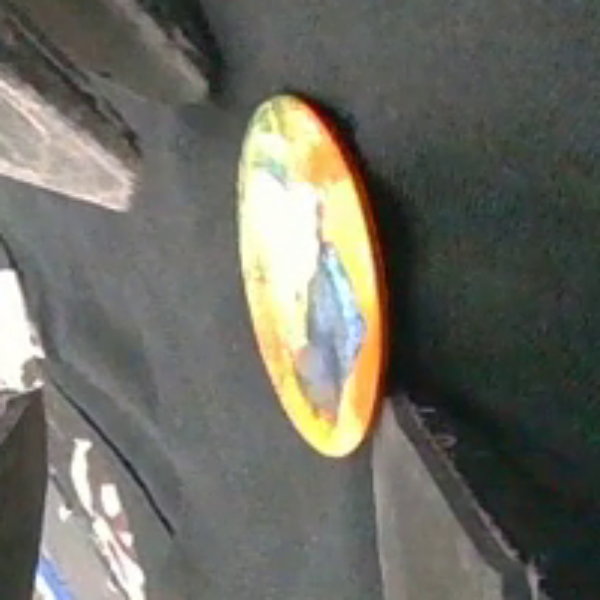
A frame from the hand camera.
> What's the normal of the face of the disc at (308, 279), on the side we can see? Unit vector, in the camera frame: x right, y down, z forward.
[-0.87, 0.26, -0.42]
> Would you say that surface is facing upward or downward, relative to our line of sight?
down
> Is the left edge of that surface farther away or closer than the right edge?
farther away
